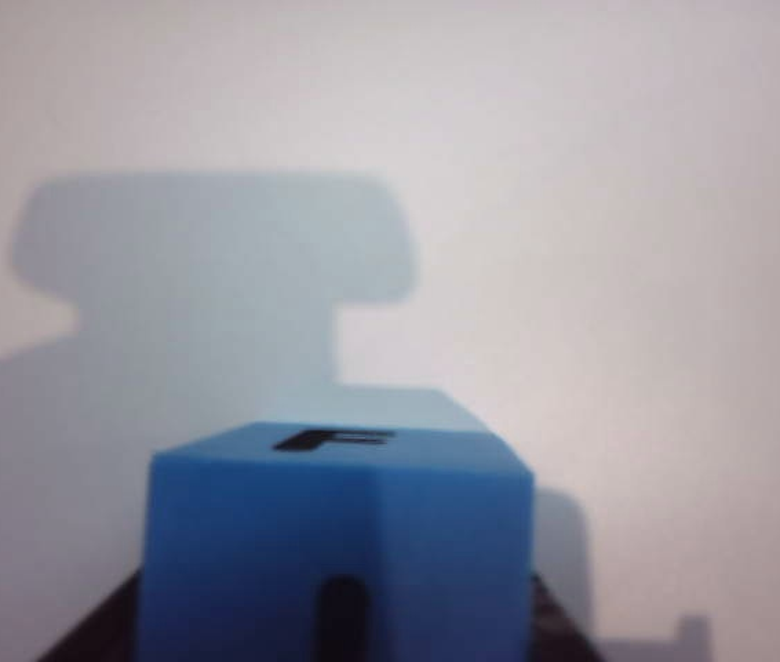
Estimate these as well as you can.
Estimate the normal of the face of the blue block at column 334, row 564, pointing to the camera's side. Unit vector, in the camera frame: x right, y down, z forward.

[-0.04, -0.06, -1.00]

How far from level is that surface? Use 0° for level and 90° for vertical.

2°

